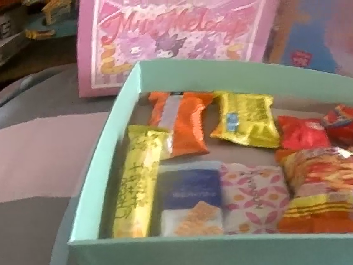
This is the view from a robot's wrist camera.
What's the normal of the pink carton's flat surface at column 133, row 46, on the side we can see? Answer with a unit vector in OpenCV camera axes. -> x=0.04, y=0.46, z=-0.89
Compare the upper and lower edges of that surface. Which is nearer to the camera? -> Upper.
